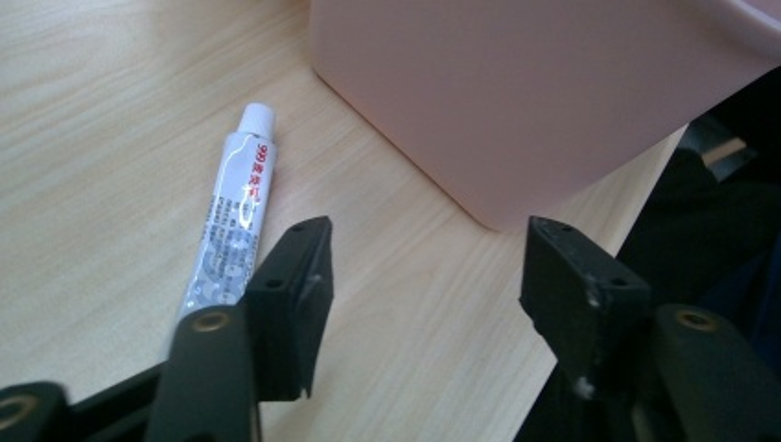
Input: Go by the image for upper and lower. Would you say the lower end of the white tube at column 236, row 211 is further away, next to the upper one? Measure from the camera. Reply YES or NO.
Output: NO
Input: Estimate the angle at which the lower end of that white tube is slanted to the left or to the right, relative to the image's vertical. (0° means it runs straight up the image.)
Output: 13° left
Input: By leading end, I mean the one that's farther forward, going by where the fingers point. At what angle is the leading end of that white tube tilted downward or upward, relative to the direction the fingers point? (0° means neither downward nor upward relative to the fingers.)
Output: 54° up
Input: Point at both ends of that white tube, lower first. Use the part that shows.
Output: column 210, row 321 and column 262, row 104
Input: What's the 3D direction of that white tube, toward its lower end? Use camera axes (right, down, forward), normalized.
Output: [-0.10, 0.94, -0.32]
